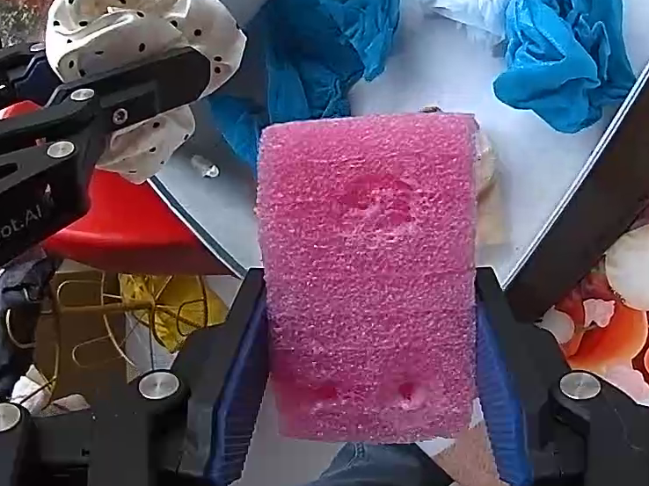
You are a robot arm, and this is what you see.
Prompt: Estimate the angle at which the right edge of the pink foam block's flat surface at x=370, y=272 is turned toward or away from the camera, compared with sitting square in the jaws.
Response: 7 degrees toward

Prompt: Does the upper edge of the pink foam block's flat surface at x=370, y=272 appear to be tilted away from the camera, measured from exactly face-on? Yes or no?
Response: no

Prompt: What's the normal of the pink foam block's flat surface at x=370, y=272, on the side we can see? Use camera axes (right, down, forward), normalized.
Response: (-0.21, 0.12, -0.97)

